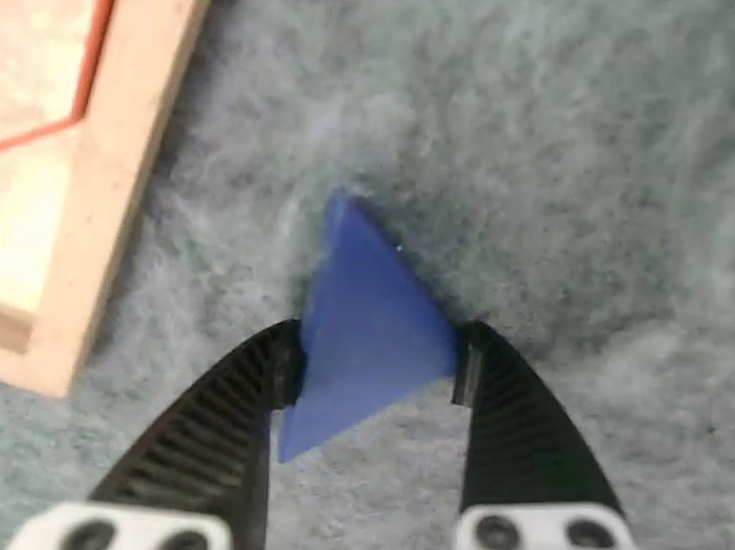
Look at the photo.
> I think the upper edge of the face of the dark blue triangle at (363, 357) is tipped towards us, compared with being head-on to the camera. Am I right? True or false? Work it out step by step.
Normal (right, down, forward): (0.04, 0.51, -0.86)
Result: True.
